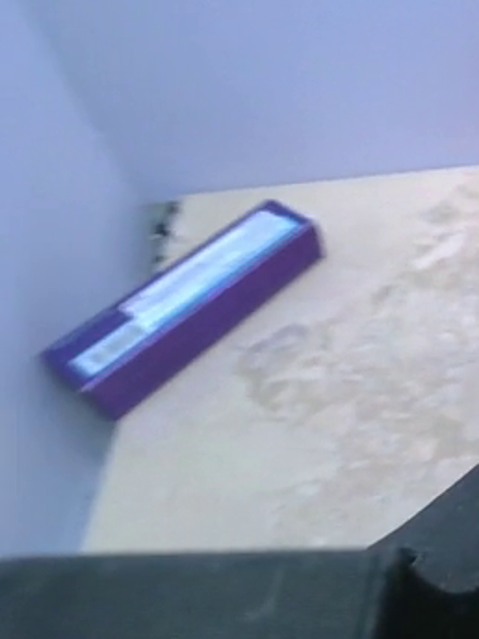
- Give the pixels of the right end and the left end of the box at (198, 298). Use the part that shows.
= (304, 213) and (76, 395)
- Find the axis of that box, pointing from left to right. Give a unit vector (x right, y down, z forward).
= x=0.70, y=-0.66, z=0.26
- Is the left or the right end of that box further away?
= Right.
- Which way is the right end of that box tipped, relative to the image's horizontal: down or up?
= Up.
